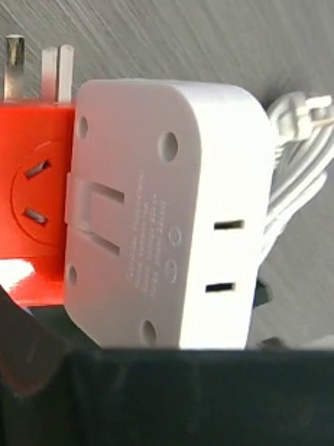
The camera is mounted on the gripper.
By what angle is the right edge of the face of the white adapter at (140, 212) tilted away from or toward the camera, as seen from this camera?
Toward by 55 degrees
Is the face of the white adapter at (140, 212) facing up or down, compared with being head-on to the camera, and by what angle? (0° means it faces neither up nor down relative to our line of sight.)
Down by 4 degrees
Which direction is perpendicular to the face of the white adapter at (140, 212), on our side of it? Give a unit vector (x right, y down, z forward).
(-0.80, 0.05, -0.60)
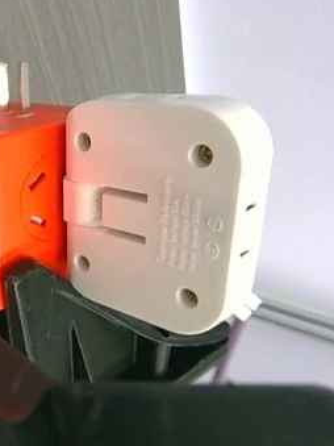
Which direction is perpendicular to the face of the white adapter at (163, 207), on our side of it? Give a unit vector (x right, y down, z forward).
(-0.52, 0.25, -0.82)
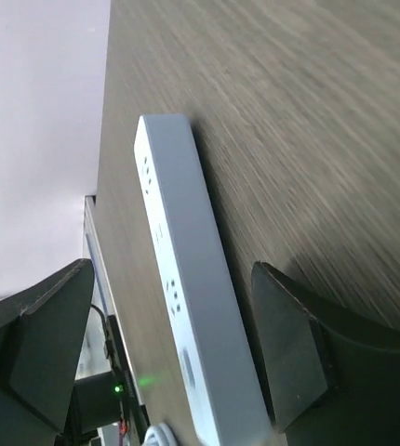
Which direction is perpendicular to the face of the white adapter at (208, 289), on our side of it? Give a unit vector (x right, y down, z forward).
(0.18, -0.25, -0.95)
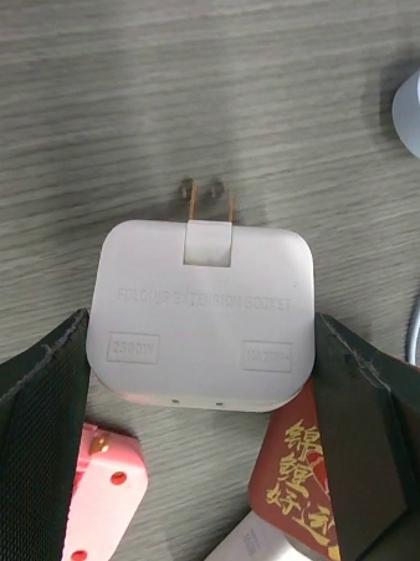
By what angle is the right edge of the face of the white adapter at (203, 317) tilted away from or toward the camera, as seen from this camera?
Away by 1 degree
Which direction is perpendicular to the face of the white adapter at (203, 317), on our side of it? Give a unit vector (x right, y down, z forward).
(0.03, -0.37, -0.93)
